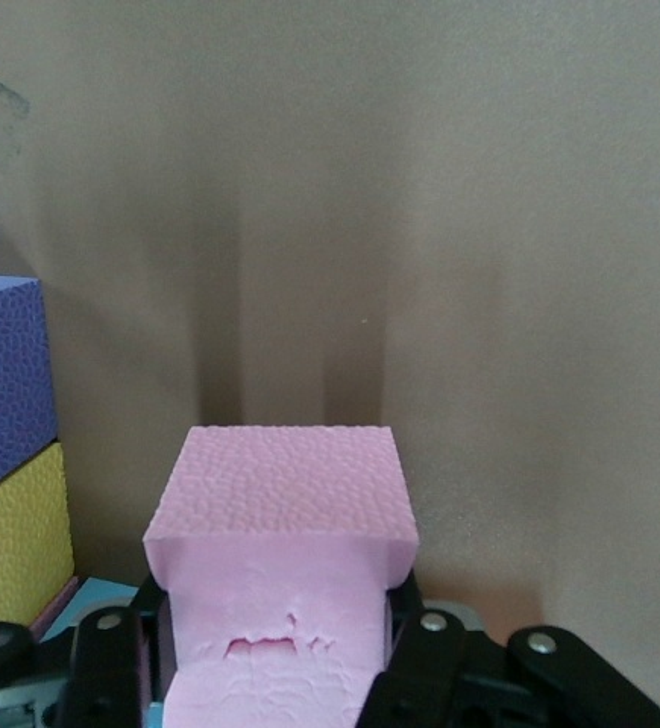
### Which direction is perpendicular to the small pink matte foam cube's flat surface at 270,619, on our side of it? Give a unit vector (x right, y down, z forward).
x=0.04, y=0.29, z=-0.95

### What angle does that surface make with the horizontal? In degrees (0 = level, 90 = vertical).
10 degrees

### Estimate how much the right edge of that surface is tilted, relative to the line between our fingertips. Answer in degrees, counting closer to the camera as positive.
-2

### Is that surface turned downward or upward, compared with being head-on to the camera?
downward

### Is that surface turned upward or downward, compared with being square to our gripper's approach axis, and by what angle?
downward by 13 degrees

